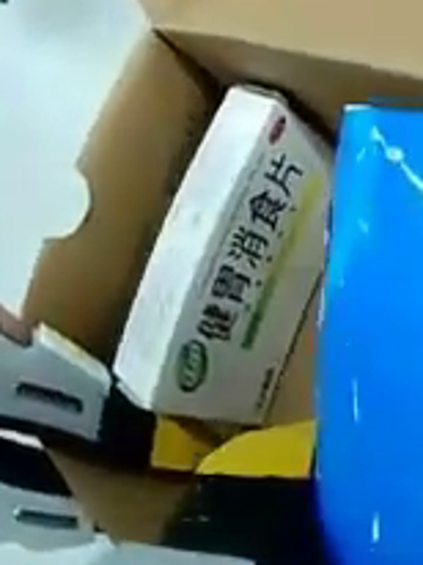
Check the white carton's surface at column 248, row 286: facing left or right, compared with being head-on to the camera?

Right.

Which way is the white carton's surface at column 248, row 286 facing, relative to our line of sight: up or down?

Down.

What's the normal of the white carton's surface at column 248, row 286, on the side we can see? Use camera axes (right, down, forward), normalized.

x=0.59, y=0.34, z=-0.73

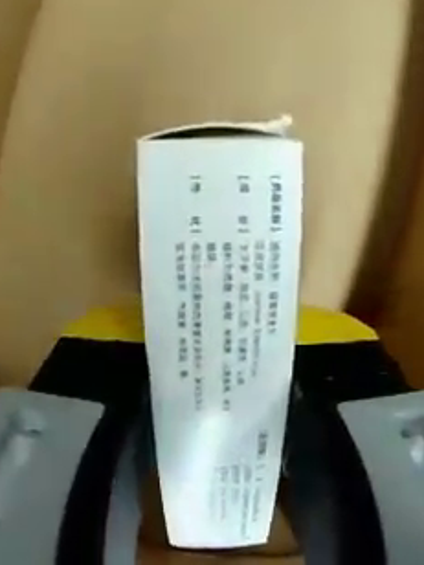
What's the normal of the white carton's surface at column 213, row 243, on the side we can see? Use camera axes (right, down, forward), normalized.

x=-0.01, y=0.25, z=-0.97

